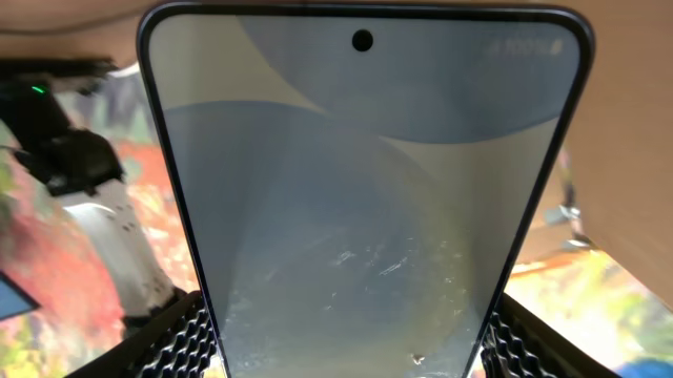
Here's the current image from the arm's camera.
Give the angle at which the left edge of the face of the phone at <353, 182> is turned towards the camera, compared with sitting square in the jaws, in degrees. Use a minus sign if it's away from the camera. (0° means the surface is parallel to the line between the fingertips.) -1
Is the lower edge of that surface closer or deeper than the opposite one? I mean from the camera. Deeper
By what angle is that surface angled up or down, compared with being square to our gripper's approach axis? 3 degrees down
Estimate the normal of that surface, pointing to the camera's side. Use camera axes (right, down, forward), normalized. [-0.03, 0.49, -0.87]
